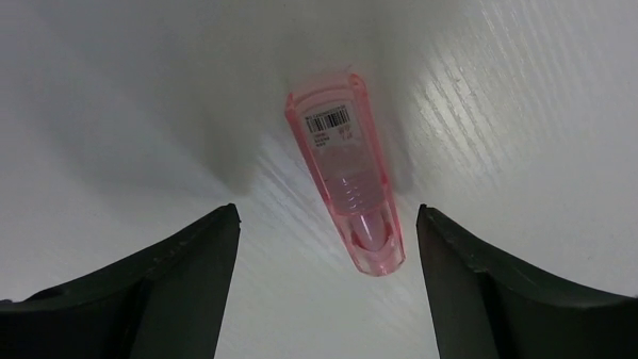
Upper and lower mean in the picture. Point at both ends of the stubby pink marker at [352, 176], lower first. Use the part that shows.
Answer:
[387, 274] and [318, 81]
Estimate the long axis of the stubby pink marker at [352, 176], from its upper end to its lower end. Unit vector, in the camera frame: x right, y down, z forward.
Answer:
[0.32, 0.79, 0.52]
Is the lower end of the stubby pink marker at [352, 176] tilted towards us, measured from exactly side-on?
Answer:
no
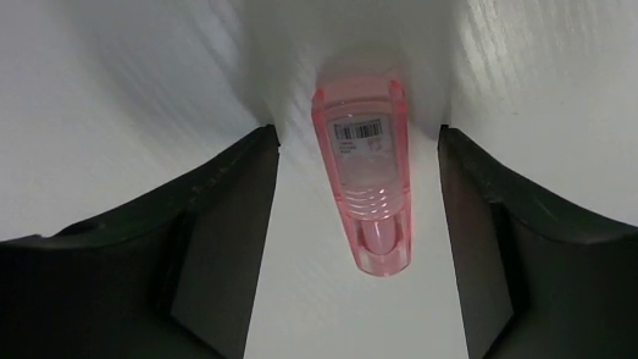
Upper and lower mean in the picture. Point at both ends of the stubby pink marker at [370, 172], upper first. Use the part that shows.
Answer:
[357, 75] and [385, 276]
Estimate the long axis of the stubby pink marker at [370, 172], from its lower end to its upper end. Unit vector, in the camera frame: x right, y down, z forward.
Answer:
[-0.17, -0.69, -0.70]
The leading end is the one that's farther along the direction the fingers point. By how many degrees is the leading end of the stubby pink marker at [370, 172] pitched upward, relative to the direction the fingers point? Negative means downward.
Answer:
74
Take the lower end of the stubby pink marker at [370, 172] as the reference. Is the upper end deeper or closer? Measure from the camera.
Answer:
closer
